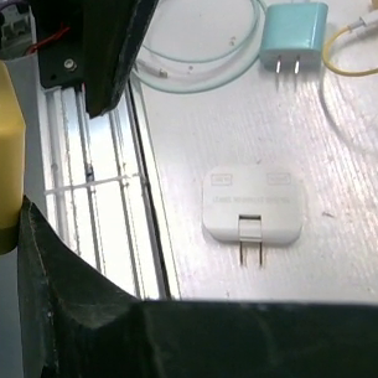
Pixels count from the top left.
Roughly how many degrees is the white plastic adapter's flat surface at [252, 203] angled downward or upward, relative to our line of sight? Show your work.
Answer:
Normal (right, down, forward): x=-0.18, y=-0.30, z=-0.94
Result: up by 16°
